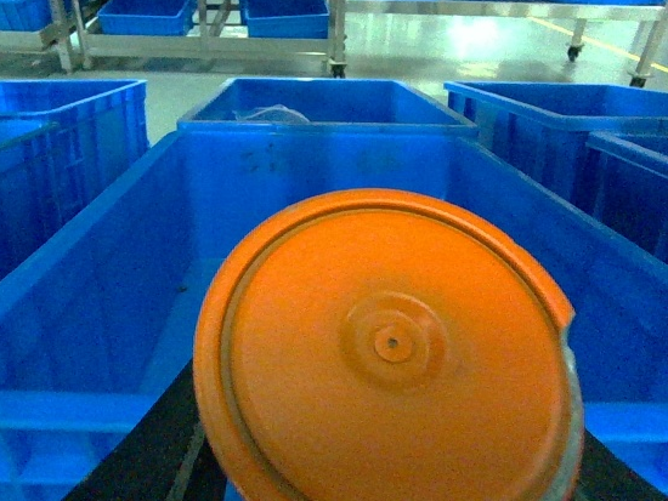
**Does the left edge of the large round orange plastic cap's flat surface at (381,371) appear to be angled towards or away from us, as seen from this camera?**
towards

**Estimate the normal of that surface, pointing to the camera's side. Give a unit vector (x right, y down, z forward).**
x=0.08, y=-0.17, z=-0.98

